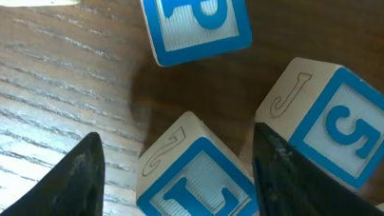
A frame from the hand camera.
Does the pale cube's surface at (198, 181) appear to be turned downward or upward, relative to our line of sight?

down

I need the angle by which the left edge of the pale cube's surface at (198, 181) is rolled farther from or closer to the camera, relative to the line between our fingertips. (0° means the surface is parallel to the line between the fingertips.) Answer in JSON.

{"direction": "closer", "degrees": 5}

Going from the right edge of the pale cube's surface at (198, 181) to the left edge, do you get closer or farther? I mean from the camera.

closer

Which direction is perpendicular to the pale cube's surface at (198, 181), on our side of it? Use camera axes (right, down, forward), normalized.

(0.15, 0.22, -0.96)

